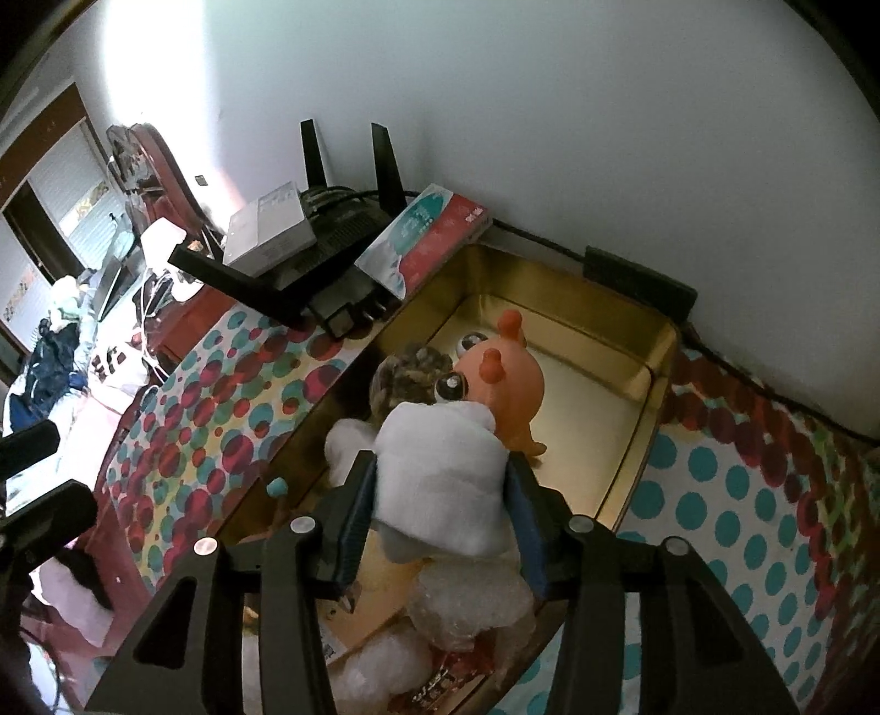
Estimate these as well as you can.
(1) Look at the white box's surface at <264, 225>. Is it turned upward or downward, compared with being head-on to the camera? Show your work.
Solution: Normal (right, down, forward): [-0.16, -0.56, -0.82]
Result: Up.
